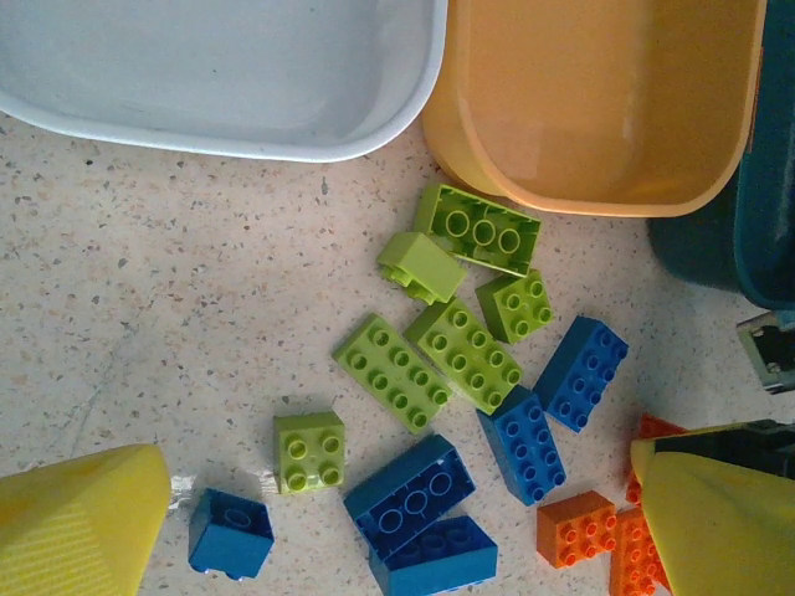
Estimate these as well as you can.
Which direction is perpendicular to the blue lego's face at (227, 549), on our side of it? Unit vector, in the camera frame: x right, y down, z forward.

[0.40, 0.14, -0.91]

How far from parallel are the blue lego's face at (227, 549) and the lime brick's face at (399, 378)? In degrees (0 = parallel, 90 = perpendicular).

3°.

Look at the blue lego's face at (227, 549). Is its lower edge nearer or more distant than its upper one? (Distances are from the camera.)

More distant.

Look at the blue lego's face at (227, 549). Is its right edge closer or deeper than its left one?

Deeper.

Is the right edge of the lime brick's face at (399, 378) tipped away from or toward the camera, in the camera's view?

Away.

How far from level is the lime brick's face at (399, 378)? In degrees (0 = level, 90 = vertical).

2°.

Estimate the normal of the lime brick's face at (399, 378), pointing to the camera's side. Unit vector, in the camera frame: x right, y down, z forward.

[0.34, 0.13, -0.93]

